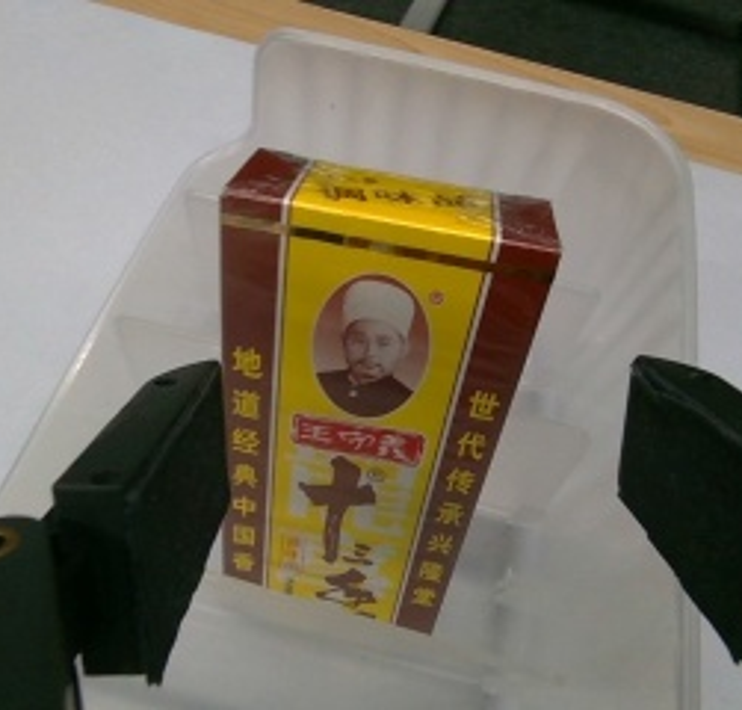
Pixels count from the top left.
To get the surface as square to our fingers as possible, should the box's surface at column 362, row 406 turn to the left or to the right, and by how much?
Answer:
turn it right by 8°
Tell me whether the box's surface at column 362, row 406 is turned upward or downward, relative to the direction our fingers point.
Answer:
down
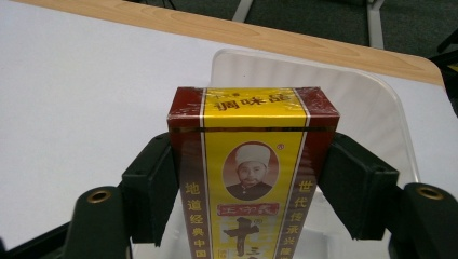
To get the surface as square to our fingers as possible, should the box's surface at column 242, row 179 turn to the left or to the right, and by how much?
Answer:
0°
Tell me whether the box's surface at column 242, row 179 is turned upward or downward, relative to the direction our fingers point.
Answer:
down
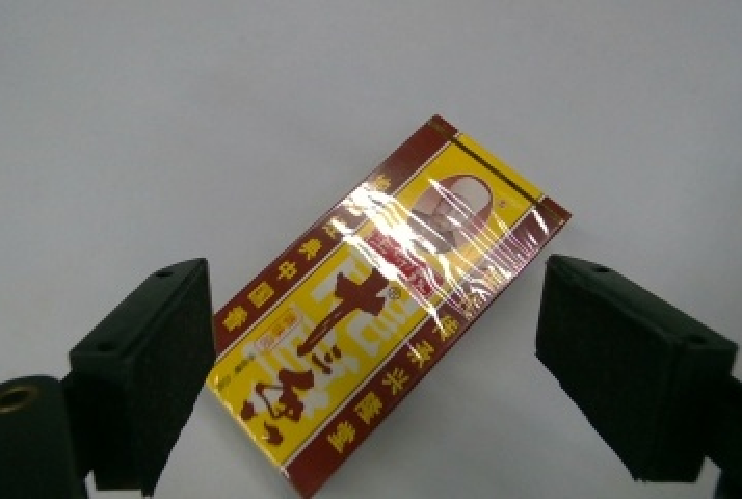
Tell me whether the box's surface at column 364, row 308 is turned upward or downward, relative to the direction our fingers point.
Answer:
up
